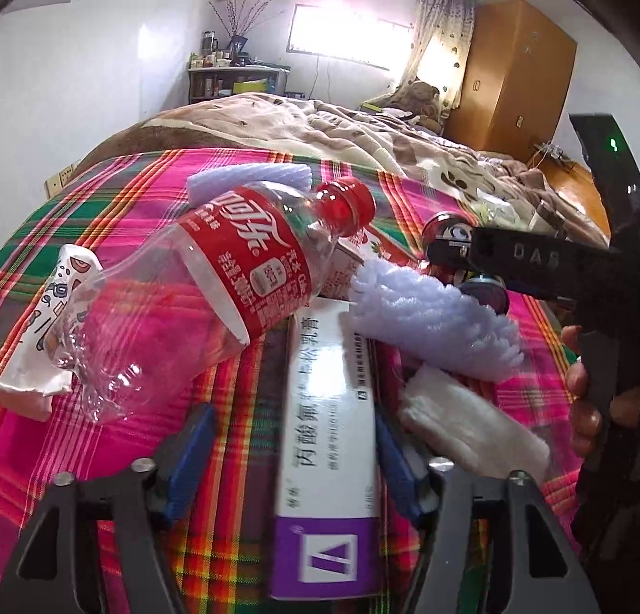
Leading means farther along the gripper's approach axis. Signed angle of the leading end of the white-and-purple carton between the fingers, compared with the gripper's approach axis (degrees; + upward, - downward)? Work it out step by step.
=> Ends: upper (x=324, y=296); lower (x=326, y=601)
Axis, lower to upper (right, down, forward): x=-0.02, y=-0.74, z=0.67
Fingers: x=-0.10, y=-0.18, z=0.98
Result: 38
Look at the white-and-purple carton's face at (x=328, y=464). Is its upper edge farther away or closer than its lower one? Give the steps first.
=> Normal (right, down, forward): x=0.17, y=-0.66, z=-0.73
Result: Farther away
